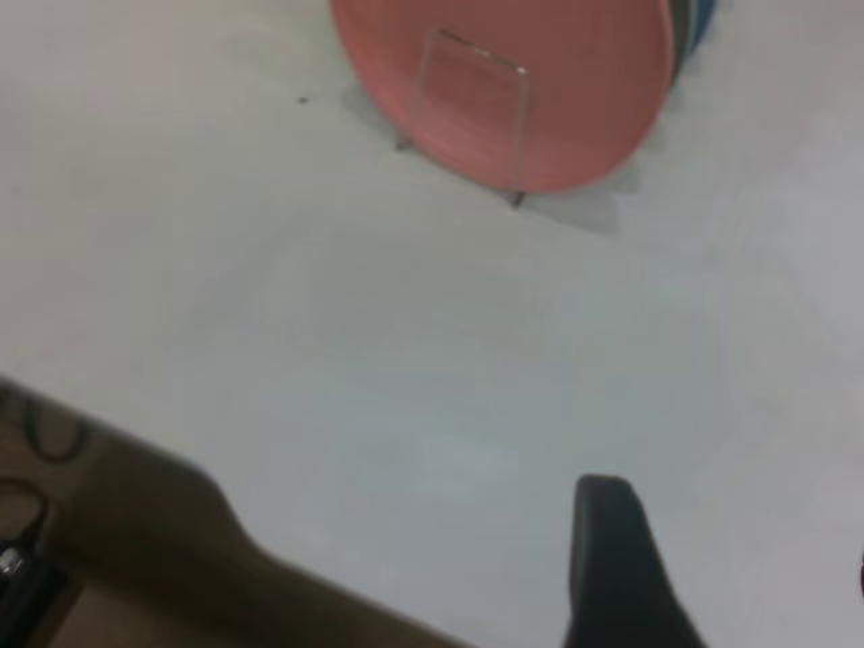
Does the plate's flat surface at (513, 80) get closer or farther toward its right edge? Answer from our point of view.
closer
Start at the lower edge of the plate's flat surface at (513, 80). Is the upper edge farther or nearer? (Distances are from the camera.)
nearer
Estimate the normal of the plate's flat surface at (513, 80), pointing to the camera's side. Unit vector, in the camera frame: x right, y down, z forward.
(-0.48, 0.74, -0.47)
